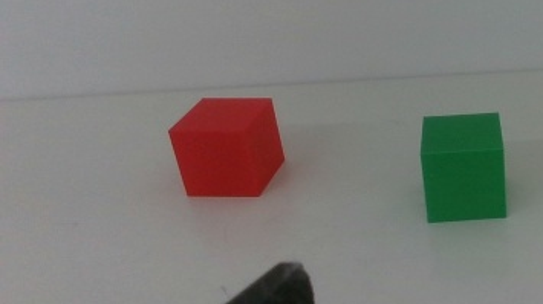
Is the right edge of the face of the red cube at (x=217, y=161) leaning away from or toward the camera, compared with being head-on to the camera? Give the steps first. Normal (right, down, forward): [-0.34, 0.52, -0.78]
Result: Toward
